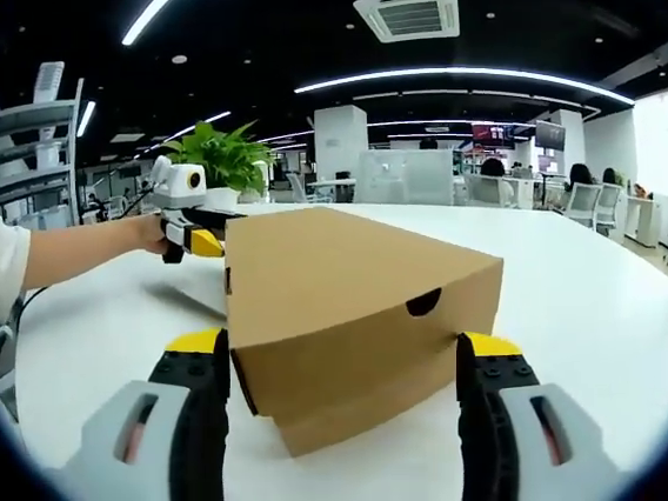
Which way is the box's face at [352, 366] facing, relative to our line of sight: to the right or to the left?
to the right

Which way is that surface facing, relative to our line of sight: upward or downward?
downward

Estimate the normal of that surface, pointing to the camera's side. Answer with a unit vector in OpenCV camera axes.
[0.39, 0.26, -0.88]

